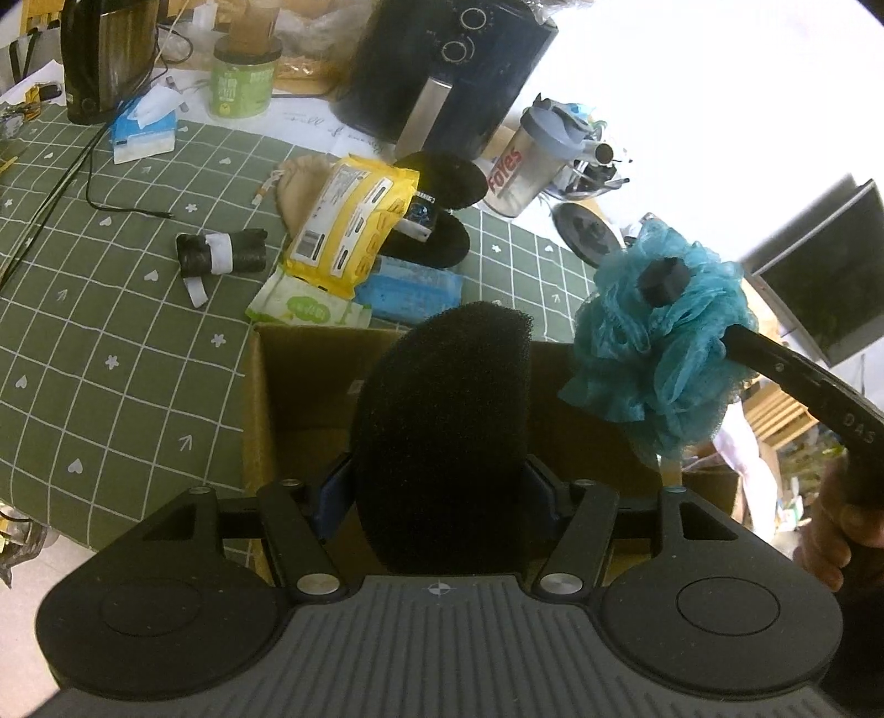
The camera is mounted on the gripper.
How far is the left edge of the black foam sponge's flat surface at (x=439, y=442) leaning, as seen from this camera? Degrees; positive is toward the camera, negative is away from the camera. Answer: 0
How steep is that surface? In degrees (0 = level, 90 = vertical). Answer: 34 degrees.
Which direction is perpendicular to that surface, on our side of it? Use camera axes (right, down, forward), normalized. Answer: x=0.00, y=-0.08, z=-1.00
